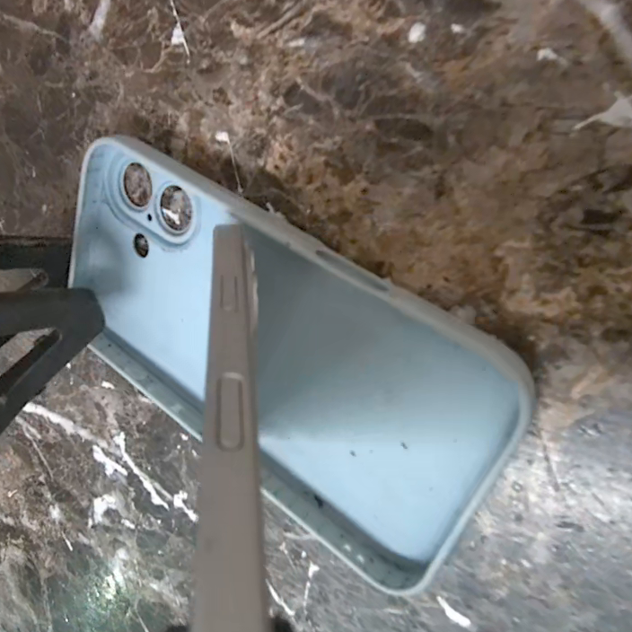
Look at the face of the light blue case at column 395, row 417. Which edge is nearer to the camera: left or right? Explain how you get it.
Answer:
Normal (right, down, forward): (-0.46, 0.21, -0.86)
Result: Right
